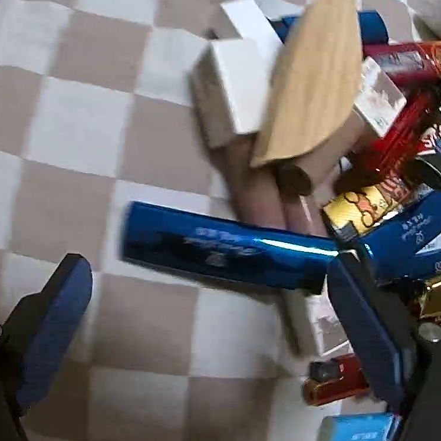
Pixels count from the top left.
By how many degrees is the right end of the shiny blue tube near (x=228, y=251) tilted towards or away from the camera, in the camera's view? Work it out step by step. Ends: right (x=334, y=269); left (x=124, y=228)
Axis, left to right (right, down, forward): (0.98, 0.20, 0.03)
Result: 4° away from the camera
